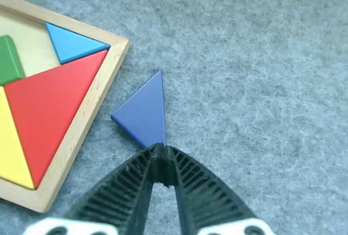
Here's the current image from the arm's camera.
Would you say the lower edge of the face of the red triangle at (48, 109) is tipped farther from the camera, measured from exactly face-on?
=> nope
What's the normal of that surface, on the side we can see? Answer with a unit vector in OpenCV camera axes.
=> [0.08, -0.23, -0.97]
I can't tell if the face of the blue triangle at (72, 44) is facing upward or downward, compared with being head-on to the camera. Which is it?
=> up
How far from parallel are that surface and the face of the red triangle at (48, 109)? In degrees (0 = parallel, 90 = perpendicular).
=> 3°
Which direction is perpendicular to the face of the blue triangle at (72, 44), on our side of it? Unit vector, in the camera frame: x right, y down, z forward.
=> [0.08, -0.29, -0.96]
